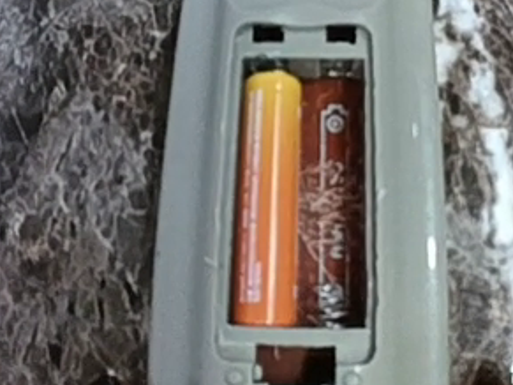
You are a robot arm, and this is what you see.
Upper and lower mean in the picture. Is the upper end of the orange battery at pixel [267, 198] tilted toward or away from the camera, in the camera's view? Away.
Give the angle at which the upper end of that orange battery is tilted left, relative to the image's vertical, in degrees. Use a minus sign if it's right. -2
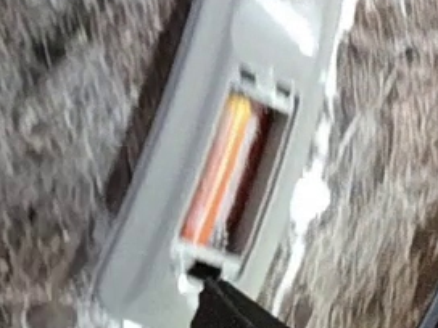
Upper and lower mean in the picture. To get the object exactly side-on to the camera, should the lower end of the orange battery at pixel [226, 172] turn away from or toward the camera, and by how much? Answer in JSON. {"turn": "away", "degrees": 8}
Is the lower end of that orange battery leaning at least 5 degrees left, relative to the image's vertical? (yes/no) Yes.
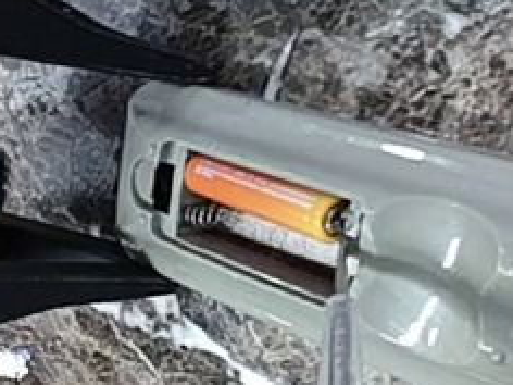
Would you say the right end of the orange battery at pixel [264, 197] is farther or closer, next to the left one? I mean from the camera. Closer.
